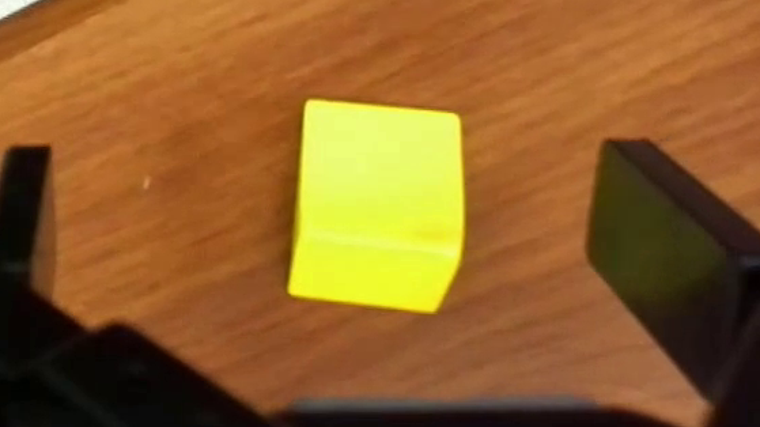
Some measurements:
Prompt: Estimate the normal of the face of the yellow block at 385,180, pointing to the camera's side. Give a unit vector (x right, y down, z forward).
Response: x=0.08, y=-0.37, z=-0.93

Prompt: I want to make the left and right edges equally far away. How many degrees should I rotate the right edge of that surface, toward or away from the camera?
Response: Turn it toward the camera by 5 deg

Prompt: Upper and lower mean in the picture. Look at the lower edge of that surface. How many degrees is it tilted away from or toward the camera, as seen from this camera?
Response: Toward the camera by 24 deg

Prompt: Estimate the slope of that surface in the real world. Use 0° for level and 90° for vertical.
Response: 39 deg

